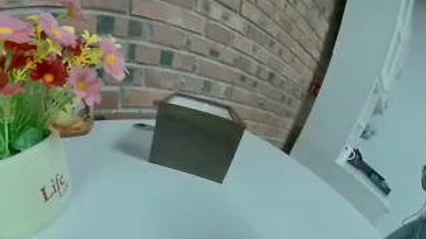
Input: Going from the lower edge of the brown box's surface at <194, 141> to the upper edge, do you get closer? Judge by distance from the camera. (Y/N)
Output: Y
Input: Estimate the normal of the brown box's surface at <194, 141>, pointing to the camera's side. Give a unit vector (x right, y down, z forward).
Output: x=0.03, y=0.16, z=-0.99
